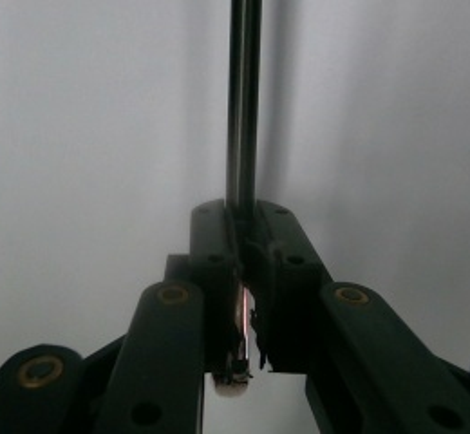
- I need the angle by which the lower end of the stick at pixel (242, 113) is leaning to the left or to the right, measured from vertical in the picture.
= left by 2 deg
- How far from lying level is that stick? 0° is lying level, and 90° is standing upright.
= 8 deg
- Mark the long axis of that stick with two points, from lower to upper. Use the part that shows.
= (240, 212) and (245, 0)
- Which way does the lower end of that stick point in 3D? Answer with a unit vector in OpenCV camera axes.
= (-0.02, 0.94, 0.33)
